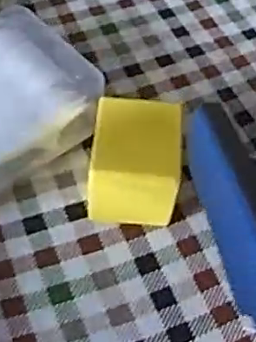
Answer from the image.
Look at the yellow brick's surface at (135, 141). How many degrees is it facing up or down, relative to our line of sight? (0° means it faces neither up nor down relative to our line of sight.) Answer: Up by 34°
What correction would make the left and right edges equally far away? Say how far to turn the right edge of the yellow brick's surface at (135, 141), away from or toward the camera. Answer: Turn it toward the camera by 5°
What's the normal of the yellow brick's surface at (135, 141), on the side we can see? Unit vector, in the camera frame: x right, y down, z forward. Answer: [0.06, -0.51, -0.86]
